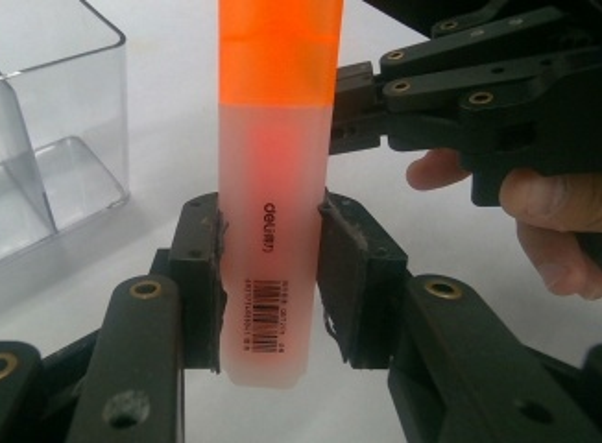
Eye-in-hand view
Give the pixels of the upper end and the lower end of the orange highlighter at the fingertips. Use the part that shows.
(x=284, y=0) and (x=262, y=386)
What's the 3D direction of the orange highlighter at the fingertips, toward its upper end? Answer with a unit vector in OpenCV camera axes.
x=0.08, y=-0.95, z=-0.29
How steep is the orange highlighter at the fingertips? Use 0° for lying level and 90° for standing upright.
55 degrees.
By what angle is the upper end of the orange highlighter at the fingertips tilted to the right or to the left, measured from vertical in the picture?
To the right by 3 degrees.
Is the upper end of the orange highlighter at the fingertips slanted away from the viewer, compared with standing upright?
Yep.
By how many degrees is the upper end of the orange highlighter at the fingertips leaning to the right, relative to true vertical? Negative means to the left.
-19
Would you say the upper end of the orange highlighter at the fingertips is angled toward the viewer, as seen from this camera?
Yep.
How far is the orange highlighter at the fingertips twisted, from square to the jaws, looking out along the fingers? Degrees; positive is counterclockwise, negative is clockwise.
-1
